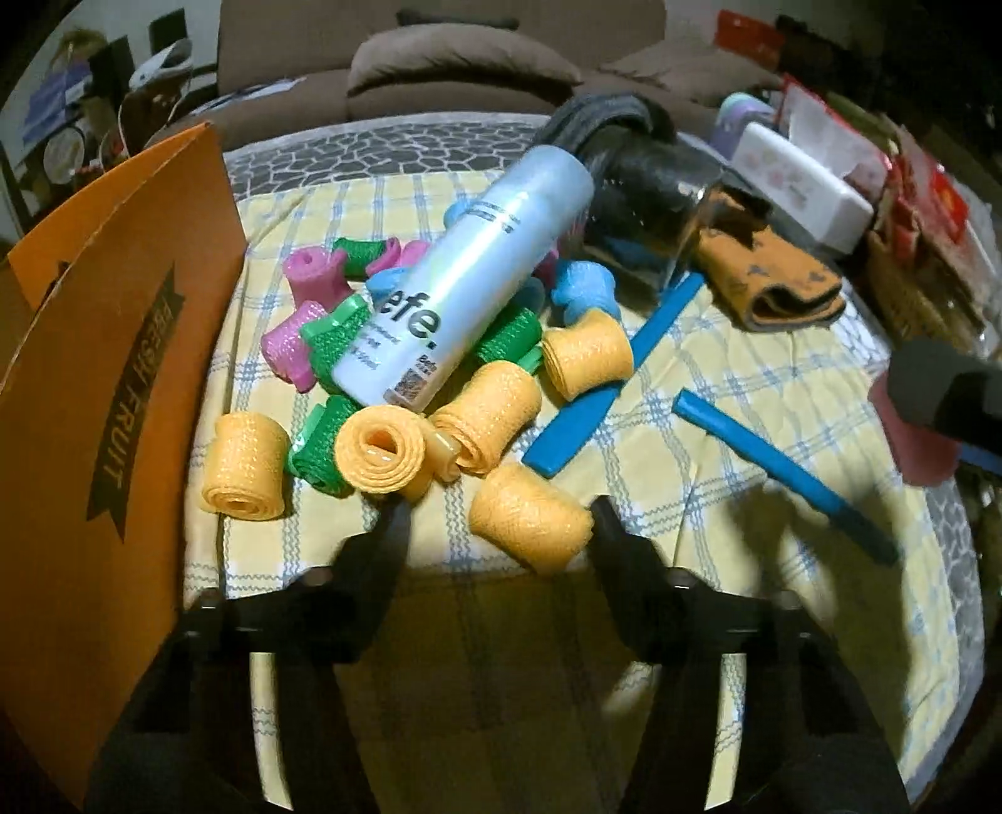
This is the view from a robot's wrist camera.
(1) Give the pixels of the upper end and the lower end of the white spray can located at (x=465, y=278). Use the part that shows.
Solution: (x=572, y=156) and (x=367, y=410)
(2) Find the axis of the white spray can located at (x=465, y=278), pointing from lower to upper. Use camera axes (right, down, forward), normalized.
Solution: x=0.57, y=-0.82, z=0.12
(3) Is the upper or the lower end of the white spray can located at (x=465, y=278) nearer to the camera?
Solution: The lower end.
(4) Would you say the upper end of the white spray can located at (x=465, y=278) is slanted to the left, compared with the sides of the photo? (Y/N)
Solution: N
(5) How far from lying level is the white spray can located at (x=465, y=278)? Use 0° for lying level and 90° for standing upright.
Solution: 23°.
